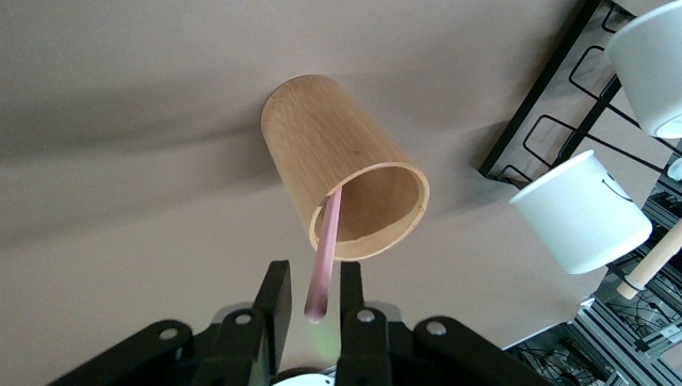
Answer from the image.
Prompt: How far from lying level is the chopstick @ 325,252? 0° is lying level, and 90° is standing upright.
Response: 60°

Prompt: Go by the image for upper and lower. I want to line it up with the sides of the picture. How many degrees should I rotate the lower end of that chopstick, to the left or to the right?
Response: turn it 10° right

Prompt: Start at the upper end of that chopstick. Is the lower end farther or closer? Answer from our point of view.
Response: closer

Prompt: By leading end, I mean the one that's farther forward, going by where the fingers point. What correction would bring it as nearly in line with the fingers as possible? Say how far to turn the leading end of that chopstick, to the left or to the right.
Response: turn it 4° left

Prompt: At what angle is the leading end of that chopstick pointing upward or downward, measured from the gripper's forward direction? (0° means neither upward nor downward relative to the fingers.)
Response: 12° up

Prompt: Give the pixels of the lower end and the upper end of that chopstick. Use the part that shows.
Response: 313,322 and 336,188

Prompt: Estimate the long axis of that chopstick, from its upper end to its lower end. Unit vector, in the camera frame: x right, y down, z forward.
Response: x=-0.07, y=0.46, z=-0.89

